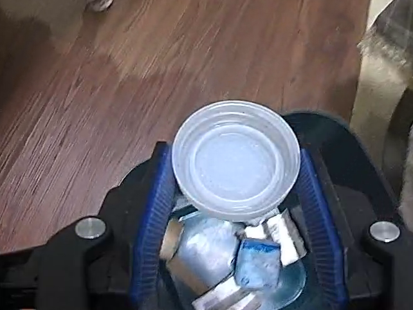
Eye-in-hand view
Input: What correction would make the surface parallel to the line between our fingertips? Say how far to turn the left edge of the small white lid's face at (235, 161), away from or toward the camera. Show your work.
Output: Normal (right, down, forward): [-0.04, -0.41, -0.91]
Line between the fingertips: [1.00, 0.01, -0.06]
Result: 0 degrees
